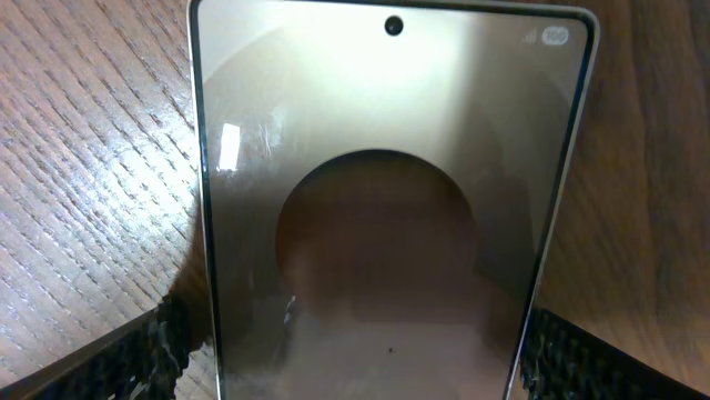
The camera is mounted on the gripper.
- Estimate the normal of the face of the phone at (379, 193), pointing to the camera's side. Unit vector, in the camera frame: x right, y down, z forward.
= [0.01, 0.34, -0.94]
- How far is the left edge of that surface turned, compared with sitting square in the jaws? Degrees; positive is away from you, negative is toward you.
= -1
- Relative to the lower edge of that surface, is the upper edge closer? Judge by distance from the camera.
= Yes
